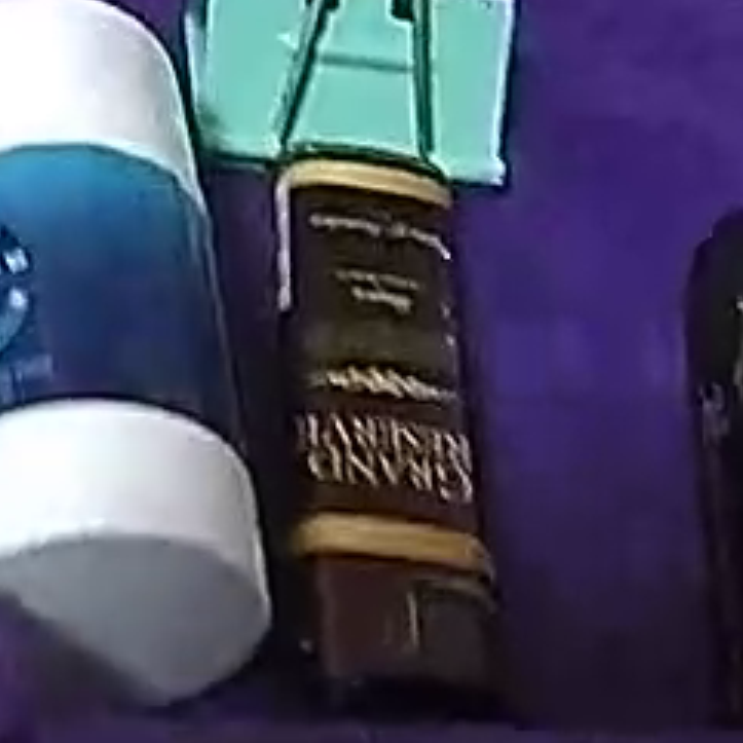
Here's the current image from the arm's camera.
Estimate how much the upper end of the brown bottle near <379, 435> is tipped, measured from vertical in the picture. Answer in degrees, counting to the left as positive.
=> 6
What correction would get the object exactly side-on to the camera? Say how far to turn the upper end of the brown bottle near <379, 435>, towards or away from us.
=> turn it towards us by 38°
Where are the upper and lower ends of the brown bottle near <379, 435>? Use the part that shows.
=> <345, 149> and <408, 722>
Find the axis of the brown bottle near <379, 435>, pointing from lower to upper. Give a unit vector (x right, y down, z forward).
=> x=-0.08, y=-0.78, z=0.63
